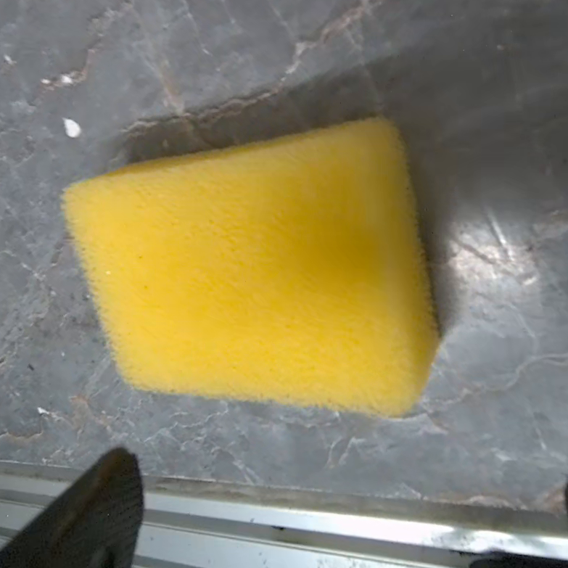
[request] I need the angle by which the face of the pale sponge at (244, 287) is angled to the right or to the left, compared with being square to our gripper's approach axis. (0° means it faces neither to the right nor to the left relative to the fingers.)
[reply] To the left by 23°
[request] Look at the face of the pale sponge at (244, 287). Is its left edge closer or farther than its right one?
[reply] Farther
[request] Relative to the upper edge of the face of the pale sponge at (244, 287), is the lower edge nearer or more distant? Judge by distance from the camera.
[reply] More distant
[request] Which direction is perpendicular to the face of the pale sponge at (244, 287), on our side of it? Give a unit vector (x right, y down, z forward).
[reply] x=-0.50, y=0.43, z=-0.75
